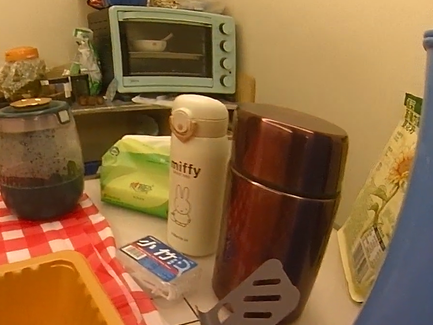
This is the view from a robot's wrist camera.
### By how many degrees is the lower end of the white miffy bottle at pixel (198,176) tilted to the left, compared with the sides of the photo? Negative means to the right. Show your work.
Ends: lower (190,257); upper (200,94)
Result: 3

